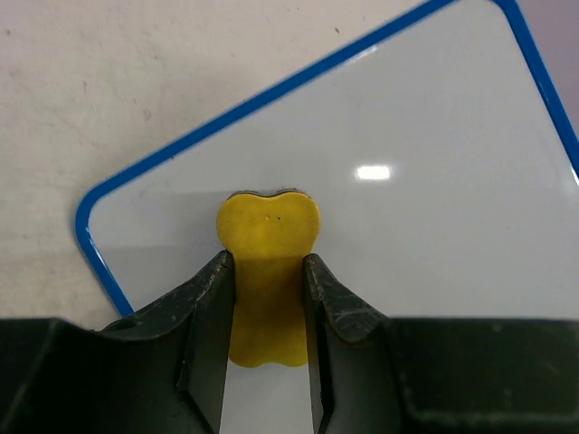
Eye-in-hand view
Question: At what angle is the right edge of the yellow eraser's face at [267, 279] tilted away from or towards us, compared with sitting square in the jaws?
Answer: Away by 6°.

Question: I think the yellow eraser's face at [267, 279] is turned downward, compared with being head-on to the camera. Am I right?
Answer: Yes.

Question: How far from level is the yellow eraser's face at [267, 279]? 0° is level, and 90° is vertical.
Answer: 43°.

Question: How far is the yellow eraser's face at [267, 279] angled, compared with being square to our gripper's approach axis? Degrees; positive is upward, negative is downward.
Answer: 40

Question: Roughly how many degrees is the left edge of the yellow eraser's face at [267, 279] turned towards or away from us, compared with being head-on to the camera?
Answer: Towards by 4°.

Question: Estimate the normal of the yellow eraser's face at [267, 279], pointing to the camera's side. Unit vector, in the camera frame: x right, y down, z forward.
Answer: x=0.12, y=0.17, z=-0.98

